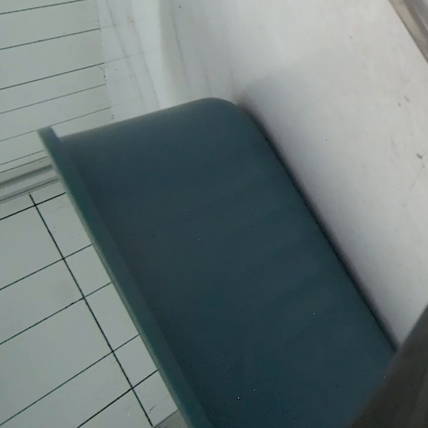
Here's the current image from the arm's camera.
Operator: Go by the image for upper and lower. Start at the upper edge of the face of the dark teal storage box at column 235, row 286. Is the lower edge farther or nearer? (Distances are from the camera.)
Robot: nearer
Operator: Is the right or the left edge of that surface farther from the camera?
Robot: the right edge
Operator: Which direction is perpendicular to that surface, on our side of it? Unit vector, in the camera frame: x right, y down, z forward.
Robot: (0.18, -0.34, -0.92)
